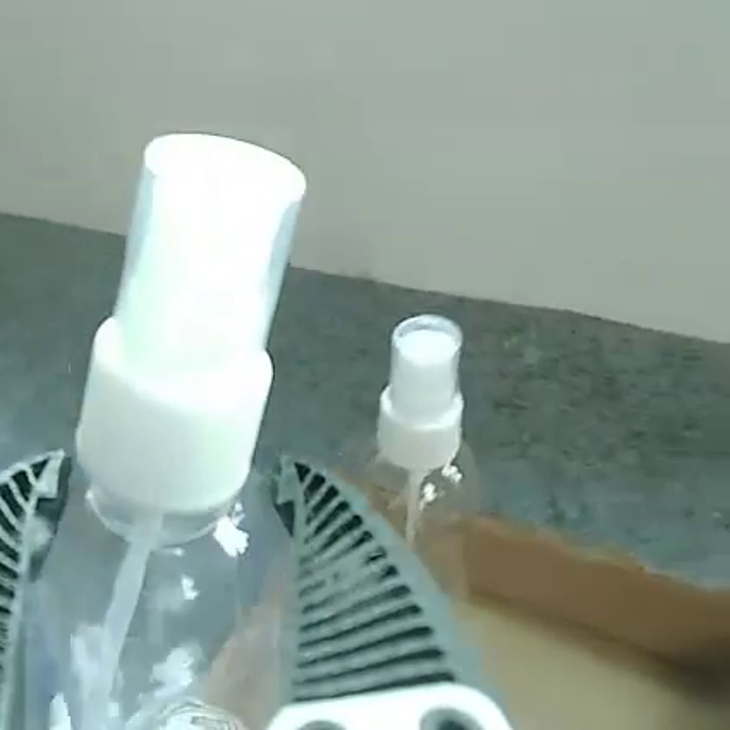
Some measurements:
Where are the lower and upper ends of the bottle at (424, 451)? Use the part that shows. (438, 597) and (412, 315)
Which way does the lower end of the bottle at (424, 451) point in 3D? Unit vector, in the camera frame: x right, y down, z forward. (0.10, 0.79, 0.60)
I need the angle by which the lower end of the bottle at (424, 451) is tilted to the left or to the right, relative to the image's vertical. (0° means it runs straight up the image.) Right by 5°.
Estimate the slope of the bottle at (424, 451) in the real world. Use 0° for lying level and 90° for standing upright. 80°.
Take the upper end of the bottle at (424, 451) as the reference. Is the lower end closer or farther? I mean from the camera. Farther.
